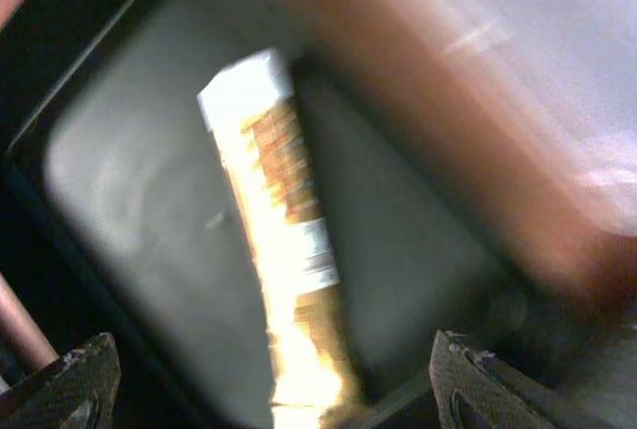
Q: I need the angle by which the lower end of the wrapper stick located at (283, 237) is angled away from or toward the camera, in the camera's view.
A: 4 degrees away from the camera
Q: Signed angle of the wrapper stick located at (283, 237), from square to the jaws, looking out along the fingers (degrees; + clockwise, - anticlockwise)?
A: -16
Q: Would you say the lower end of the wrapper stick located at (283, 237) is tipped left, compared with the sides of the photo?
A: Nope
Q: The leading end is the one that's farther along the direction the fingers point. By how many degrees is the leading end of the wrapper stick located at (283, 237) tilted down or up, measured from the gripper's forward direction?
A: 63 degrees up
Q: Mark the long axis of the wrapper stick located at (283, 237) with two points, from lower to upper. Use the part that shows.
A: (330, 427) and (238, 57)
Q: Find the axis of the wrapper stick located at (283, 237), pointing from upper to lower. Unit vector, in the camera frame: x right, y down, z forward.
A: (0.24, 0.97, 0.01)
